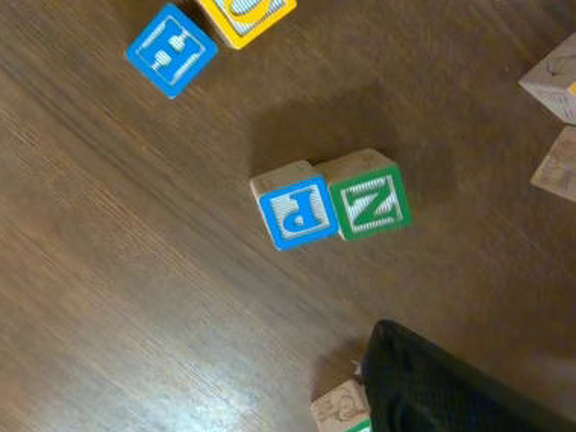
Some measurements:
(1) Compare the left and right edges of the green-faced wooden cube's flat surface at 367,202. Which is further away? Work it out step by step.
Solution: Normal (right, down, forward): x=0.18, y=0.35, z=-0.92
Result: The right edge.
